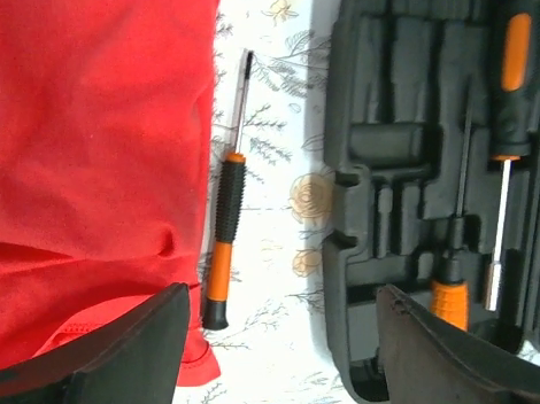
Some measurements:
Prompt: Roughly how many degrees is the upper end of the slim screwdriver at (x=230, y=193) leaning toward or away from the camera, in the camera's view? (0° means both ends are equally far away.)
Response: 2° toward

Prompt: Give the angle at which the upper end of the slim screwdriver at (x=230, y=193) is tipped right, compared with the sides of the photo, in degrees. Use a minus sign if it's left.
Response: 8

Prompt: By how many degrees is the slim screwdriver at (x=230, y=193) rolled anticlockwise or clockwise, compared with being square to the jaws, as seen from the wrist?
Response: 11° clockwise

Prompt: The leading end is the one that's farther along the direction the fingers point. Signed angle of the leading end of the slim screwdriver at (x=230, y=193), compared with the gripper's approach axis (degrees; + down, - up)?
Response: -46

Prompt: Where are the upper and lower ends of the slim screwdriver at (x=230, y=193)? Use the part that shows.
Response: (x=250, y=50) and (x=212, y=330)

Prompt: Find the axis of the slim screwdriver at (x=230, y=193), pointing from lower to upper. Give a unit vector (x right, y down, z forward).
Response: [0.14, -0.99, -0.03]

